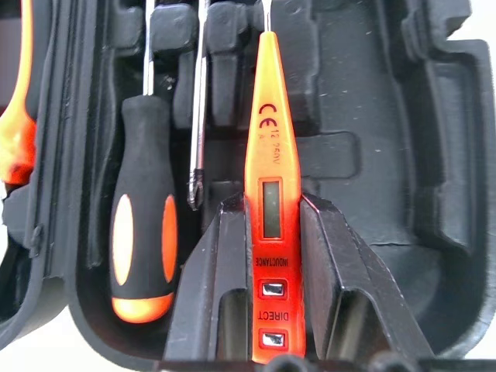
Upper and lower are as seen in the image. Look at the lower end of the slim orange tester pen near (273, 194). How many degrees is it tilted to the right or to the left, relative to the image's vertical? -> Right by 2 deg
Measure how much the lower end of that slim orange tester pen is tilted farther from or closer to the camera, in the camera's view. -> Closer by 5 deg
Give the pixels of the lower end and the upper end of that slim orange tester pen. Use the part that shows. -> (278, 362) and (267, 30)
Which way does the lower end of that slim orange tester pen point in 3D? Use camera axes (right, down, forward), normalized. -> [0.02, 0.99, -0.10]
